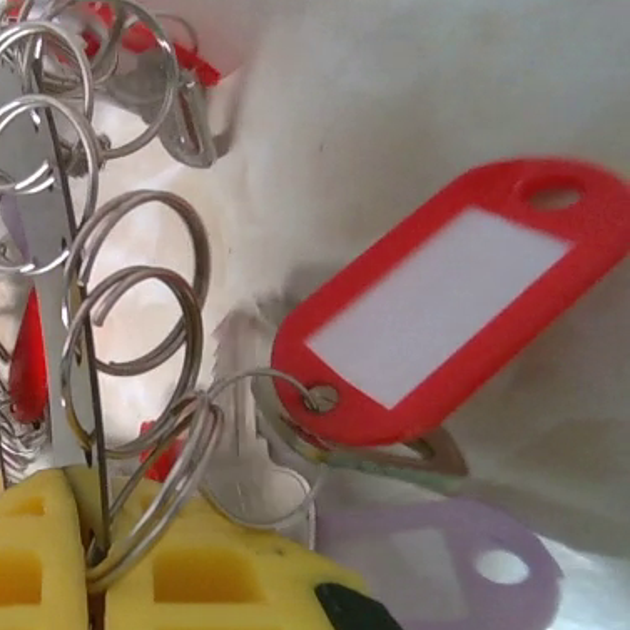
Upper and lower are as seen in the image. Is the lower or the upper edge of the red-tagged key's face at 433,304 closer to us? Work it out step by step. Normal (right, down, forward): (-0.34, -0.31, -0.89)
Result: lower
